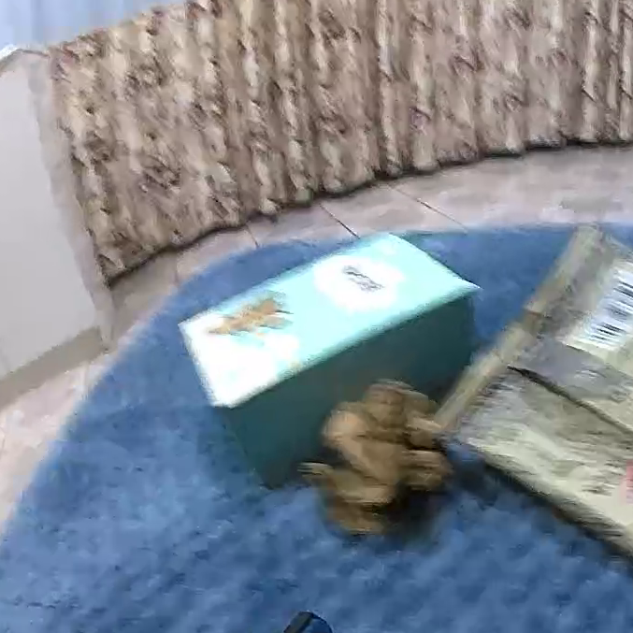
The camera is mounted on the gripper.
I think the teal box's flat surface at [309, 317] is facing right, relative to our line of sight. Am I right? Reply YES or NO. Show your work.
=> Normal (right, down, forward): [-0.24, -0.82, -0.52]
Result: NO
